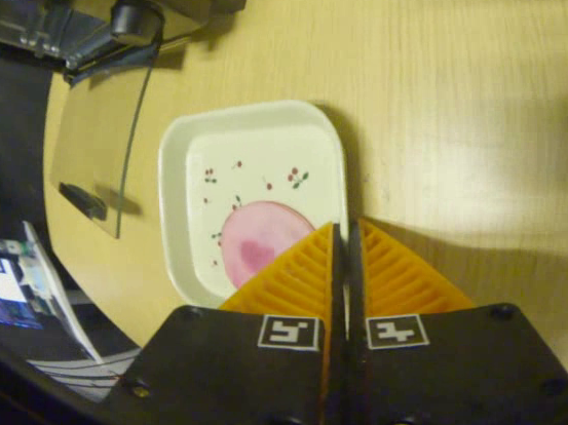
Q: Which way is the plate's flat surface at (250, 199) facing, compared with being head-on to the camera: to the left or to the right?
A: Left
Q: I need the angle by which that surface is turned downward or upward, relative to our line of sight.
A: 5 deg down
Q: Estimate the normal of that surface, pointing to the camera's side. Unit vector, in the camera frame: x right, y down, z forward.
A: (-0.62, 0.11, -0.77)
